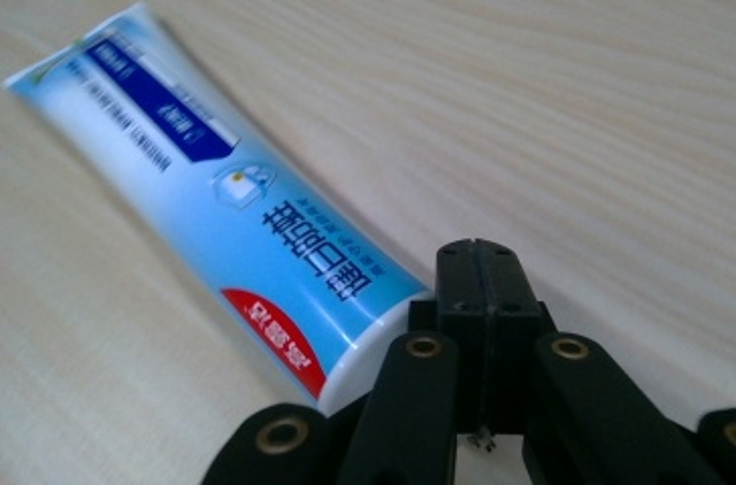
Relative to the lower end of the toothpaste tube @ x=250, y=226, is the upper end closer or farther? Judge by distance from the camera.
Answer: farther
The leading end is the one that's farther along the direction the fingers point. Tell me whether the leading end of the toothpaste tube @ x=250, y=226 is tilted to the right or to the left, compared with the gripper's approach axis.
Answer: left
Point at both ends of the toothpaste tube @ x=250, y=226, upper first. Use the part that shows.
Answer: x=69, y=42 and x=390, y=367
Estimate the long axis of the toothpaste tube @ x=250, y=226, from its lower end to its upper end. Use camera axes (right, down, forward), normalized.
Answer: [-0.68, -0.62, 0.41]
